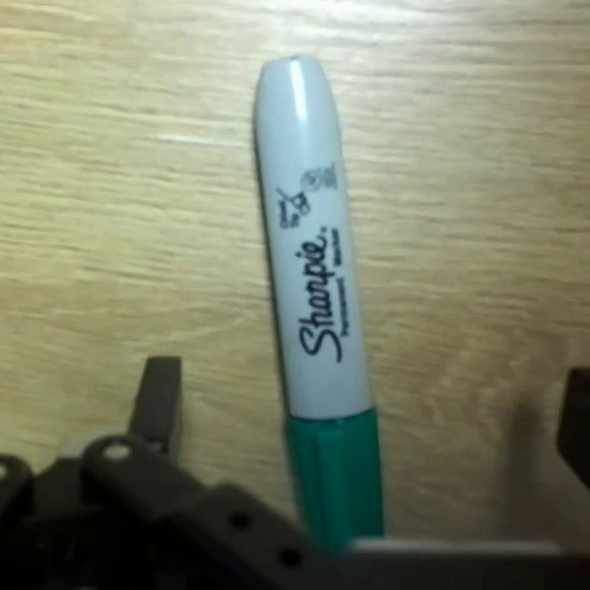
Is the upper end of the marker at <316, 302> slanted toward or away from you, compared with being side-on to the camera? Toward me.
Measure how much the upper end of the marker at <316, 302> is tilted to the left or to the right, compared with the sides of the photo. 6 degrees to the left.
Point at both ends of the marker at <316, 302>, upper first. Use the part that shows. <289, 57> and <344, 546>
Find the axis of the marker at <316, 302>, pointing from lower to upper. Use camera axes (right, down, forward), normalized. (-0.12, -0.97, -0.20)
